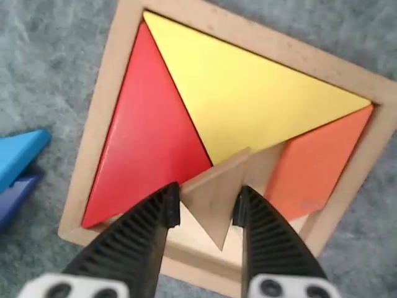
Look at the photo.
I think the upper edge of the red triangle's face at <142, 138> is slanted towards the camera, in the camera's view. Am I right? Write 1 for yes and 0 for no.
1
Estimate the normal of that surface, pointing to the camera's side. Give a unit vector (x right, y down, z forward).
(-0.04, 0.35, -0.94)
